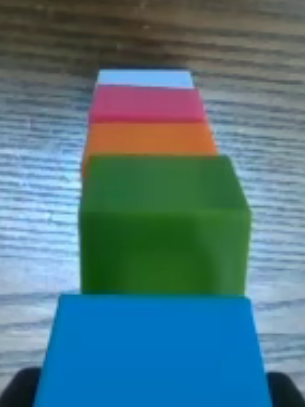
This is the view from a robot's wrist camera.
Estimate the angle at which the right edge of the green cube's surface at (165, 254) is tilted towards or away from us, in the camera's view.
2 deg towards us.
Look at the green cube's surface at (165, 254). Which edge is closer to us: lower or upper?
The upper edge.
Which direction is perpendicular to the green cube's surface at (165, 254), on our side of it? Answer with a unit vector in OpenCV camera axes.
(-0.04, 0.26, -0.96)
